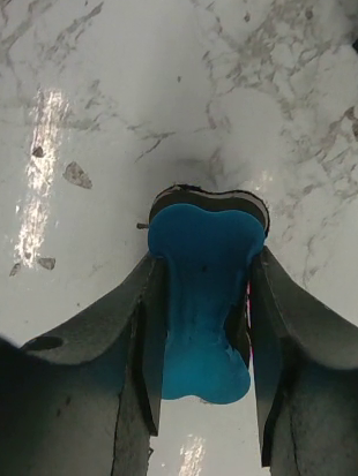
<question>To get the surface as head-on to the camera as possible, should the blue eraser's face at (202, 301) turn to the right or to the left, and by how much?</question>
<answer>turn it 1 deg to the right</answer>
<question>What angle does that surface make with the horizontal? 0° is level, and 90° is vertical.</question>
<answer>9 deg</answer>
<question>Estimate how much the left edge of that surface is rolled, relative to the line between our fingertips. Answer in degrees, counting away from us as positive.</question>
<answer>0</answer>
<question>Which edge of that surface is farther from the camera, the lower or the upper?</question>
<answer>the lower edge</answer>
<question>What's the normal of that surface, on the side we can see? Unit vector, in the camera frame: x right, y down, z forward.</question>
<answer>(-0.07, 0.33, -0.94)</answer>
